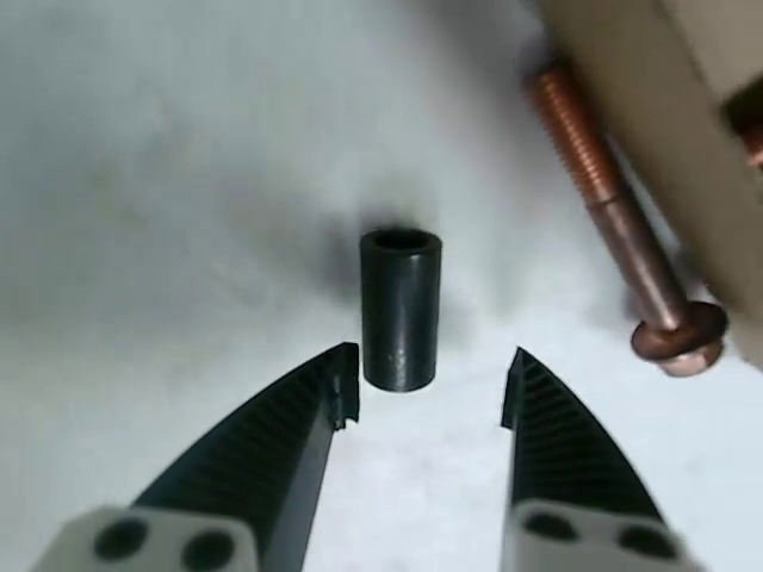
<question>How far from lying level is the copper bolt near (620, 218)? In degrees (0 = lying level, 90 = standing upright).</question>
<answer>5 degrees</answer>
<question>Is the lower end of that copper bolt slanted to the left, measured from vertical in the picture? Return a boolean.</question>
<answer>False</answer>
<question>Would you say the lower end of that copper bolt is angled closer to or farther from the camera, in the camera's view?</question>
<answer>Farther</answer>
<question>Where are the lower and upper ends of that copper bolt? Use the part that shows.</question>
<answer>(699, 372) and (544, 71)</answer>
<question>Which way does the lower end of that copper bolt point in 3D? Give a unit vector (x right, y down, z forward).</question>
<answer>x=0.54, y=0.80, z=0.24</answer>
